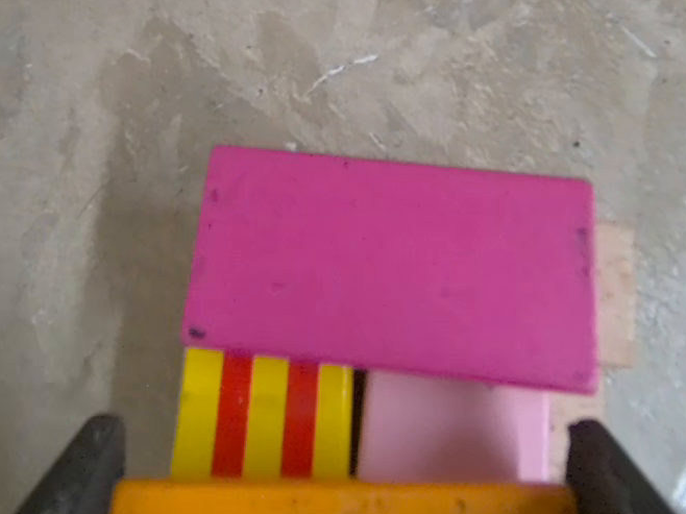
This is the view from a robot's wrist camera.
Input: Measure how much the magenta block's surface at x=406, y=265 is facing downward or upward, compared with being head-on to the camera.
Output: Upward by 6 deg.
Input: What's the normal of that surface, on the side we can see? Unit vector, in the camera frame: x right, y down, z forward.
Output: [-0.05, -0.11, -0.99]
